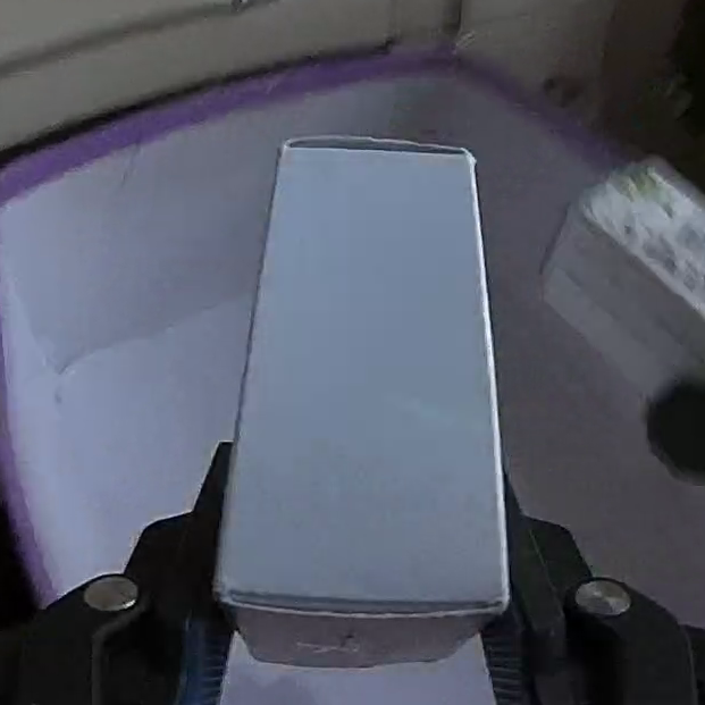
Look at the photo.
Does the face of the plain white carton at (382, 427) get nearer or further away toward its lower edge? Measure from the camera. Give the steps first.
Normal (right, down, forward): (0.01, -0.53, -0.85)
Result: nearer
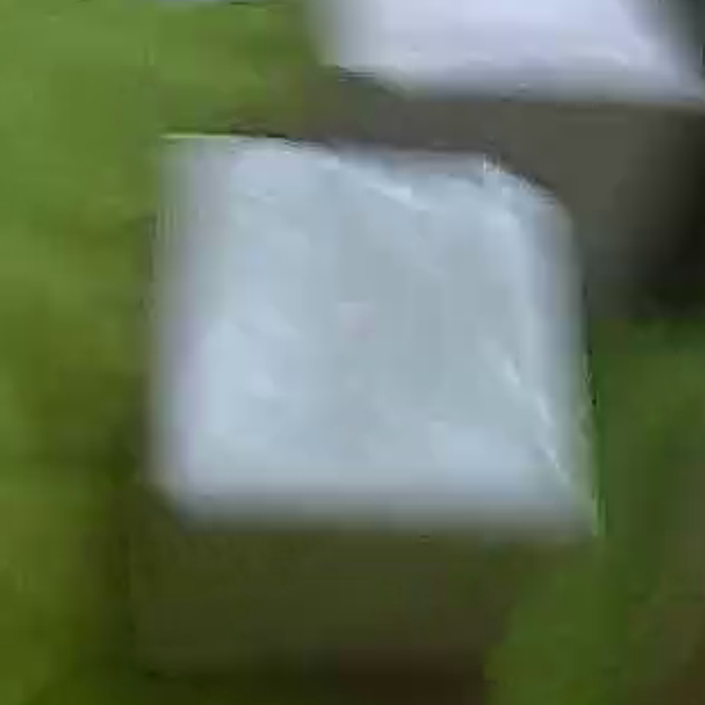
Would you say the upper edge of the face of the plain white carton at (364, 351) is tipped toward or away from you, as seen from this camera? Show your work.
Normal (right, down, forward): (0.14, -0.59, -0.80)
Result: away from me
